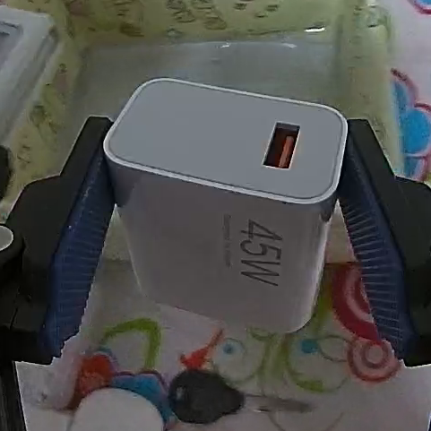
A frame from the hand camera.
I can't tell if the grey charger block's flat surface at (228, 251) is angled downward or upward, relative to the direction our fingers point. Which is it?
downward
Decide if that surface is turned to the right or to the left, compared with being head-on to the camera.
to the left
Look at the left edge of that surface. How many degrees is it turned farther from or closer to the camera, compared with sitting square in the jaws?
14 degrees farther from the camera
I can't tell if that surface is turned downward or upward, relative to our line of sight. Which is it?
downward
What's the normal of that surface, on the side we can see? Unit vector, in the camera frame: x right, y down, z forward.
x=-0.26, y=0.81, z=-0.53
